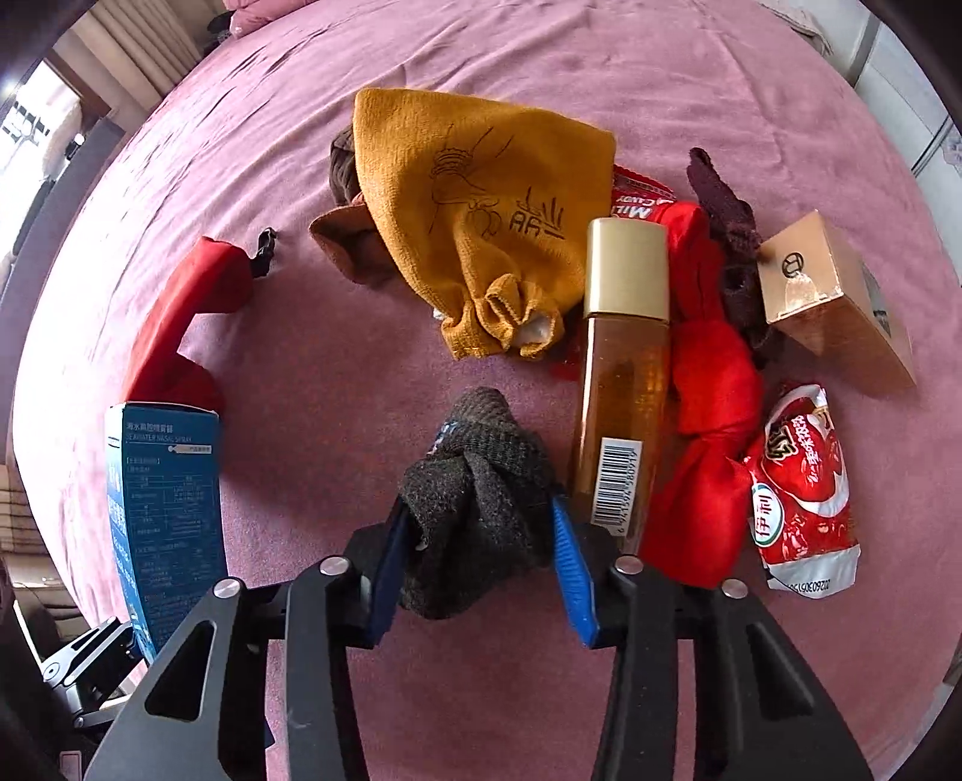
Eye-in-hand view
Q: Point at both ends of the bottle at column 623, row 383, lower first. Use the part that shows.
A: column 602, row 548 and column 624, row 217
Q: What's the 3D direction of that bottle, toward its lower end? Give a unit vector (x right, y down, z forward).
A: (-0.09, 0.99, -0.05)
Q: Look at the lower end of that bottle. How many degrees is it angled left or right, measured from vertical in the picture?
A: left by 4°
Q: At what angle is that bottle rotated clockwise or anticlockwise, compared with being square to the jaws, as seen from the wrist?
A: clockwise by 5°
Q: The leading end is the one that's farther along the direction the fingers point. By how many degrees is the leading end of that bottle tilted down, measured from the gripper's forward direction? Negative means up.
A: -75
